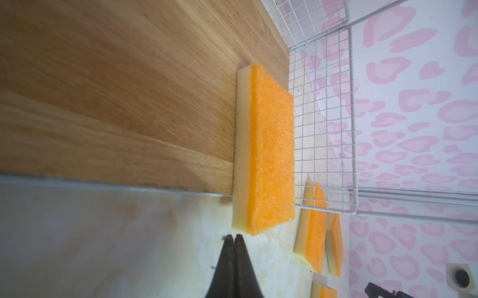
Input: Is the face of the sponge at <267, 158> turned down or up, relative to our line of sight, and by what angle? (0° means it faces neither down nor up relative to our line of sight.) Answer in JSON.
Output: {"direction": "up", "degrees": 6}
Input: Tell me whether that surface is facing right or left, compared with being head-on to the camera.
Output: Right.
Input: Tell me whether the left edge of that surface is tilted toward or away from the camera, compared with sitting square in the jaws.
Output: Toward.
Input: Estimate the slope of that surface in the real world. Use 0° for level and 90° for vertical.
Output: 1 deg.
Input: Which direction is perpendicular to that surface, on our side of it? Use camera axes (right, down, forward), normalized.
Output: x=0.78, y=-0.08, z=-0.63
